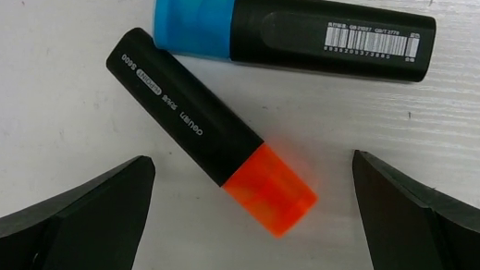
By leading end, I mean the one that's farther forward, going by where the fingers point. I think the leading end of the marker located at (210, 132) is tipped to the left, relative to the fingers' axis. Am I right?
Yes.
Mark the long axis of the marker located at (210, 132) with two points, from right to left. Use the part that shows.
(299, 219) and (117, 41)
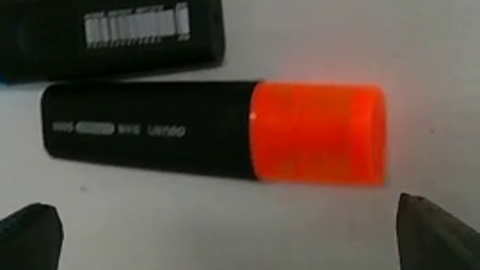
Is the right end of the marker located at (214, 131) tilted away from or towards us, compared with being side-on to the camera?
Towards.
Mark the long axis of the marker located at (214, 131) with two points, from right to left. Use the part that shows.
(384, 141) and (40, 121)
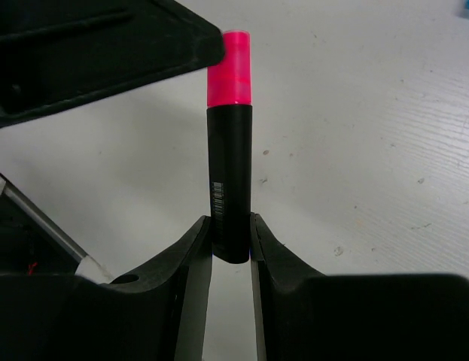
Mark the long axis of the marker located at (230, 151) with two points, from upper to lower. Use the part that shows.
(231, 30) and (229, 263)
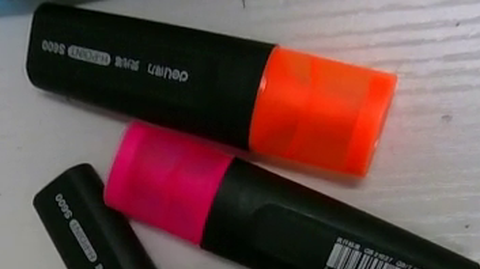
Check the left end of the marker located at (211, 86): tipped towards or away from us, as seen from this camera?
Away.
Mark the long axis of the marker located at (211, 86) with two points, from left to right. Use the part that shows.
(29, 38) and (380, 133)
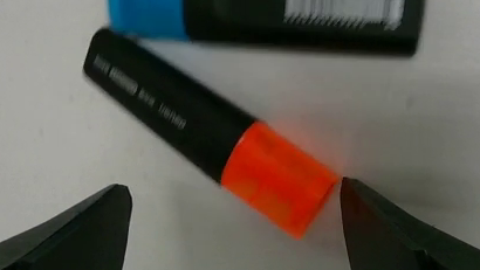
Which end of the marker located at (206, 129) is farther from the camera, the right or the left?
Left.
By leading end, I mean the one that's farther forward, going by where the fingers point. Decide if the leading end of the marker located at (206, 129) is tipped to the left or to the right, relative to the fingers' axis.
Left.
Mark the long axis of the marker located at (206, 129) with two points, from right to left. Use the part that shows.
(320, 209) and (87, 44)
